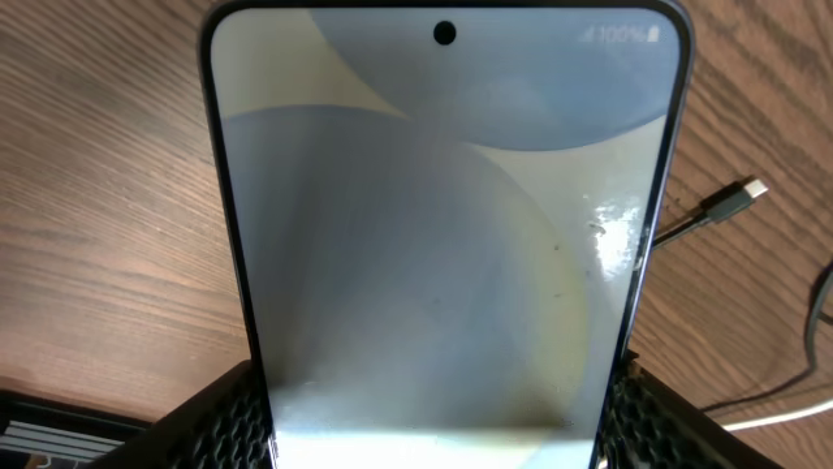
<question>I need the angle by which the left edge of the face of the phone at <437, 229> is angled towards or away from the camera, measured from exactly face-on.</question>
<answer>Towards by 2°.</answer>
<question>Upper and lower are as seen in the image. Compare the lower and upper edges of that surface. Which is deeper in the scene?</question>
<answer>Lower.</answer>
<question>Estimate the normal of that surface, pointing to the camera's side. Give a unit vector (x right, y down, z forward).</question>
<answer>x=-0.01, y=0.38, z=-0.92</answer>
